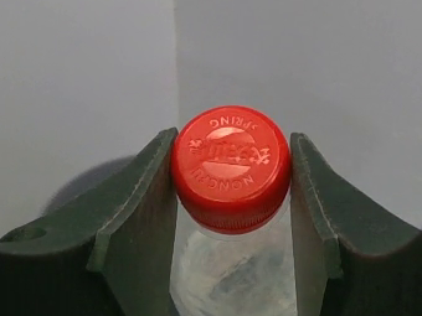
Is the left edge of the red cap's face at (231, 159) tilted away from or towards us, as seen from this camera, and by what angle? Away from us by 4 degrees
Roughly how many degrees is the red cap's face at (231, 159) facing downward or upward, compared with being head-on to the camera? Upward by 24 degrees
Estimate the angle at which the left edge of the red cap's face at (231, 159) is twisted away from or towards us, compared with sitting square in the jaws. Away from us by 1 degree
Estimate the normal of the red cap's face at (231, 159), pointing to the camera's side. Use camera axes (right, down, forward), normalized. [-0.10, -0.40, -0.91]
